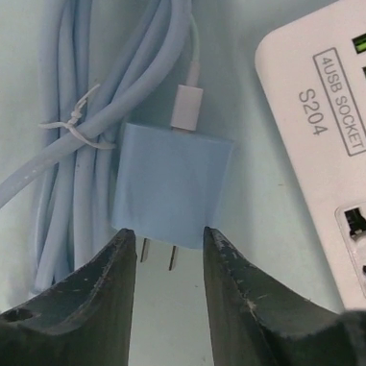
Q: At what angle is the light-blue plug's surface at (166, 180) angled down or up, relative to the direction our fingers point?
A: Up by 42 deg
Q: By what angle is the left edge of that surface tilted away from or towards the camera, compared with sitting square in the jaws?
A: Away from the camera by 4 deg
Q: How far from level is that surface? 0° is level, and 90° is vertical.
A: 11 deg
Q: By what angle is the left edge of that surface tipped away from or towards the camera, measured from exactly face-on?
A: Away from the camera by 5 deg
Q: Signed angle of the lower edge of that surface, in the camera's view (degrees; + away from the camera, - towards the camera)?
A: 7
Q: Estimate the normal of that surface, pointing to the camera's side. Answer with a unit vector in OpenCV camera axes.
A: [-0.05, 0.13, -0.99]
